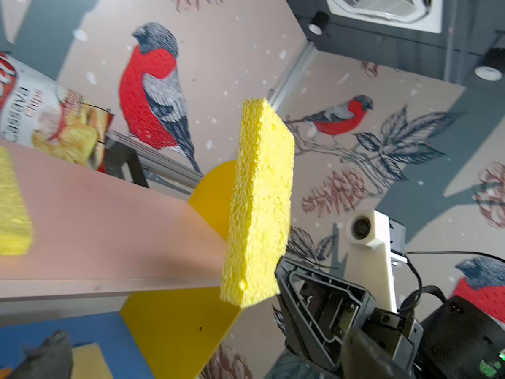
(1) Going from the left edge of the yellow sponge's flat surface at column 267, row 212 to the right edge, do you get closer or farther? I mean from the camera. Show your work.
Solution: Normal (right, down, forward): (0.91, 0.04, -0.41)
Result: farther
